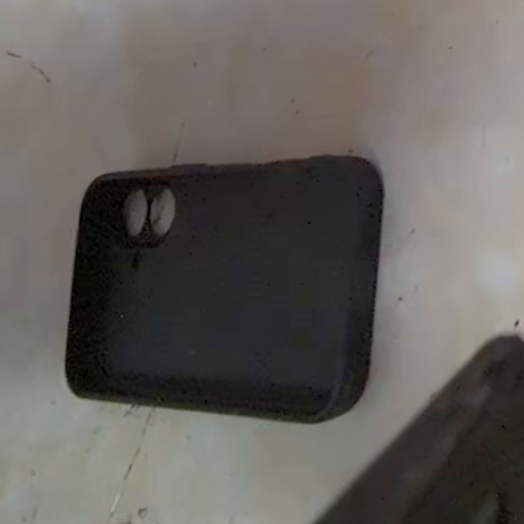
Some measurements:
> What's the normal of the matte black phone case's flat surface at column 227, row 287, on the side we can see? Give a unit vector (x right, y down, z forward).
[-0.85, 0.04, -0.53]
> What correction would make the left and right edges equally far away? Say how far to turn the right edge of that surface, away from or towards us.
Turn it away from us by 60 degrees
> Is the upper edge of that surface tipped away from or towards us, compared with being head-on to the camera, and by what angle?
Towards by 6 degrees
